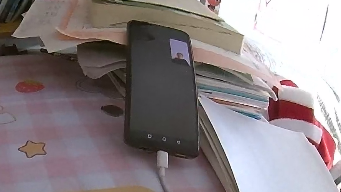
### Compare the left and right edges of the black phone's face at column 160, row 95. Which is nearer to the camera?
The left edge

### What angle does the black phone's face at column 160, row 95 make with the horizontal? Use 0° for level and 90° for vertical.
34°

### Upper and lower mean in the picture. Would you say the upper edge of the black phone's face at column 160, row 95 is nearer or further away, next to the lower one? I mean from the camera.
Further away

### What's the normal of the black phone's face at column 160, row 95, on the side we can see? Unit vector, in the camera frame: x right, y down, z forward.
(0.30, -0.50, -0.81)

